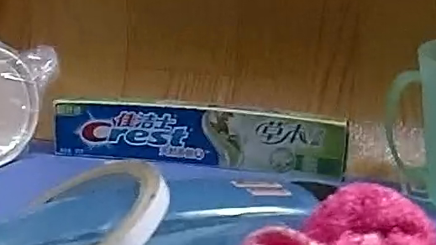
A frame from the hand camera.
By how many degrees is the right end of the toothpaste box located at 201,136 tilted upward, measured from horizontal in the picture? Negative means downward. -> -5
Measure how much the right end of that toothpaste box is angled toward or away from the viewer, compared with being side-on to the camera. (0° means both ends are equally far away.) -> 12 degrees toward
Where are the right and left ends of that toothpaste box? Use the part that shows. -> 347,151 and 54,128
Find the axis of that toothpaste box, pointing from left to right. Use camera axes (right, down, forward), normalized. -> (0.98, 0.07, -0.17)
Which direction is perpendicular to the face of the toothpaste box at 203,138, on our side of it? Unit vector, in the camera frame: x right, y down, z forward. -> (-0.17, 0.07, -0.98)
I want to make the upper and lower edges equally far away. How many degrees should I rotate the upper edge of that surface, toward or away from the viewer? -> turn it 6 degrees away from the viewer
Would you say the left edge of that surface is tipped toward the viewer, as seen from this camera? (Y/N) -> N
